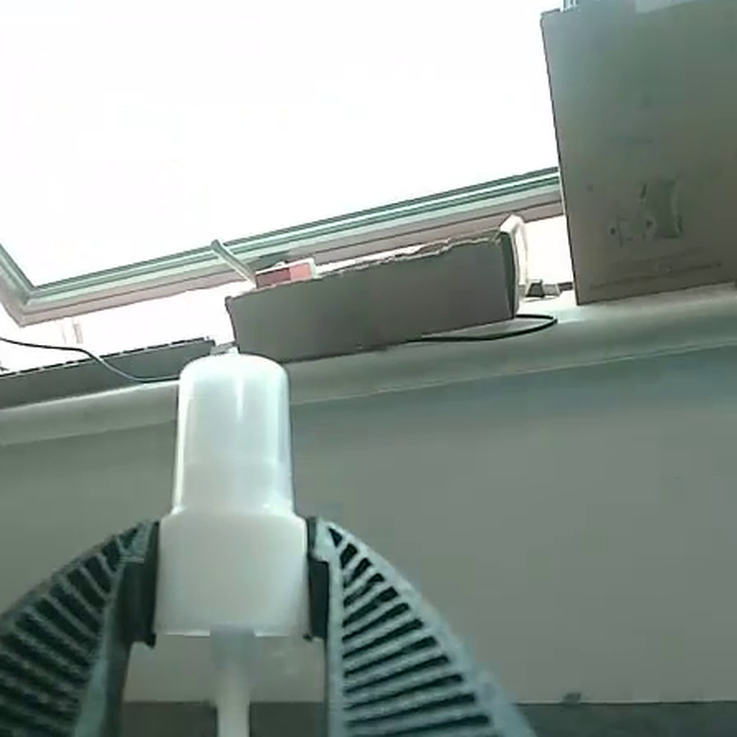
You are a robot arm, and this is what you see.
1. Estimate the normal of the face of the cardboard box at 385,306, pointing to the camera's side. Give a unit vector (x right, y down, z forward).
(-0.24, 0.29, -0.93)
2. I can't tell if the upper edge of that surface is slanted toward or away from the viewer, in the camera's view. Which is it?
Toward the viewer
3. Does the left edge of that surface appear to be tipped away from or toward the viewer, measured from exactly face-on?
Away from the viewer
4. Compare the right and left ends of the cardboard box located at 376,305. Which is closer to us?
The right end
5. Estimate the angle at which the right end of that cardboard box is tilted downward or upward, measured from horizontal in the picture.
Upward by 14°
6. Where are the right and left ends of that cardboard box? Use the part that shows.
531,267 and 235,340
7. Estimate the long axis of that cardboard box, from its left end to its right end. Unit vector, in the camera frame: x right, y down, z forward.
(0.93, -0.19, -0.31)
